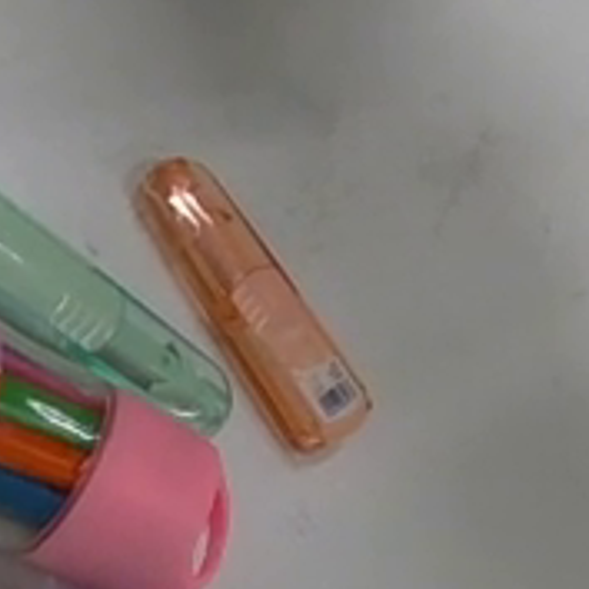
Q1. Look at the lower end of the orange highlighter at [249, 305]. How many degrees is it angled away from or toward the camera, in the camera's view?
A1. toward the camera by 6 deg

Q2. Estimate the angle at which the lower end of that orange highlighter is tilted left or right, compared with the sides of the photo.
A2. right by 32 deg

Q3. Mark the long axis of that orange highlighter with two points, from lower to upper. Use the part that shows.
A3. [337, 444] and [158, 162]

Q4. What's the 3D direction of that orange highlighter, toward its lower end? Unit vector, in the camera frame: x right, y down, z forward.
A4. [0.53, 0.84, -0.09]

